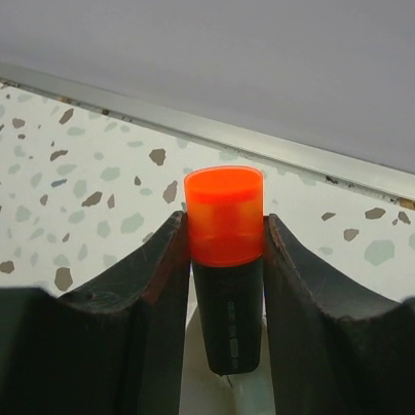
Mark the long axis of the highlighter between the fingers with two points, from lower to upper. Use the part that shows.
(235, 373) and (223, 166)

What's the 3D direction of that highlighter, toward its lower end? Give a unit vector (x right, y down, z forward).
(0.07, 0.92, 0.39)

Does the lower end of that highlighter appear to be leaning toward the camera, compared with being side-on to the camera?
no

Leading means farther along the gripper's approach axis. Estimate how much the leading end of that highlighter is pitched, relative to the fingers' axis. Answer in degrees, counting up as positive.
58

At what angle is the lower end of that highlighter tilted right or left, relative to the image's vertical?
3° right

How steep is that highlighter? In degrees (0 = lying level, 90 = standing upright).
47°

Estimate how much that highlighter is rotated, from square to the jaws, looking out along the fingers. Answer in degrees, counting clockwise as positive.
-3

